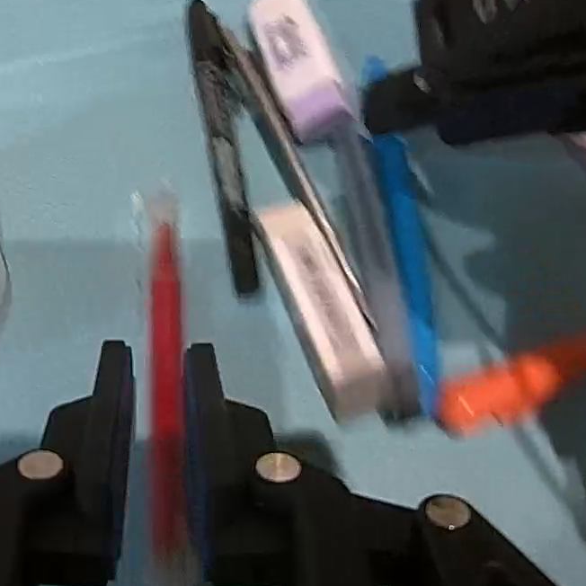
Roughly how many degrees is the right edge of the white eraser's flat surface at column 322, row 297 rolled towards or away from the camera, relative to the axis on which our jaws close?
5 degrees towards
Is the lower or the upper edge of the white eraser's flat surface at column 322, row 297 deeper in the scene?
Upper
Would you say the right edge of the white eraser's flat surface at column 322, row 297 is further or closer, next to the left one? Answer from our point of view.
Further
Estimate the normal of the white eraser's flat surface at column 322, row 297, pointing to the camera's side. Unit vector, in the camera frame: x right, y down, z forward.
[0.12, -0.46, -0.88]
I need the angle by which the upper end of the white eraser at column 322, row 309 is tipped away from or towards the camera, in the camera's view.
20 degrees away
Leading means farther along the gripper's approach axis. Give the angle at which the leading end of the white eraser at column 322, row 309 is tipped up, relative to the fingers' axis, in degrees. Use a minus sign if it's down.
39
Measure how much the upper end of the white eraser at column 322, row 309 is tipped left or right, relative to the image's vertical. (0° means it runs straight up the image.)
23 degrees left
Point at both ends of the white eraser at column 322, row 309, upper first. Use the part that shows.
column 275, row 205 and column 366, row 414
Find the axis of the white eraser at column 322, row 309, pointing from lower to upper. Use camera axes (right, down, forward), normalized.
[-0.37, -0.85, 0.37]
